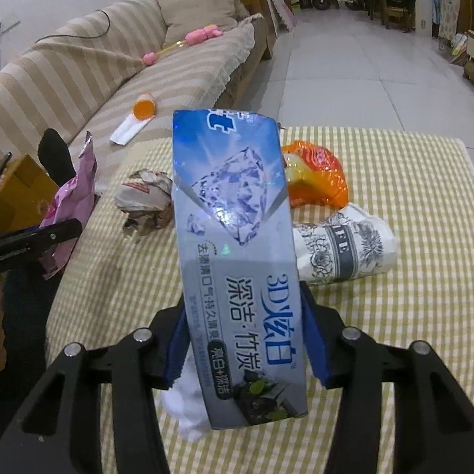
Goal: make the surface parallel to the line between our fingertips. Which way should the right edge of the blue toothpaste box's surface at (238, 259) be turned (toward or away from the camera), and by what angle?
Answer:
Turn it toward the camera by 12°.
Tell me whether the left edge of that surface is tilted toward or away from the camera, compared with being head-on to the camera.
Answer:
Toward.
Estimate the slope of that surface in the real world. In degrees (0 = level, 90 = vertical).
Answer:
37°.
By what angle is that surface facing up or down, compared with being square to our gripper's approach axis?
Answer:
Up by 21°.
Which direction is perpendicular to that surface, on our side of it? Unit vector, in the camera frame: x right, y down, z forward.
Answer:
x=0.17, y=-0.07, z=-0.98
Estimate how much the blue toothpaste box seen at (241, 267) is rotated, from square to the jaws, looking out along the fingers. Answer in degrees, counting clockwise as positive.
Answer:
-6
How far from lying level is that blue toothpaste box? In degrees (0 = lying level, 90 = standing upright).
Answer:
28°.
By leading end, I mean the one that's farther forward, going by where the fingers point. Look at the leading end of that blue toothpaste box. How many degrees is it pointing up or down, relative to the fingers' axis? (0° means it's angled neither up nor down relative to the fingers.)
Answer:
Up by 70°.
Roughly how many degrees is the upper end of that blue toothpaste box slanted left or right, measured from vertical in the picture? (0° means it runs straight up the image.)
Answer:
Left by 6°.
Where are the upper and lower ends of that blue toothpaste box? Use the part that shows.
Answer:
(226, 104) and (258, 426)
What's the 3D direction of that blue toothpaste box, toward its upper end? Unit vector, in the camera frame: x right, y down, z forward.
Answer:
x=-0.09, y=-0.99, z=0.06
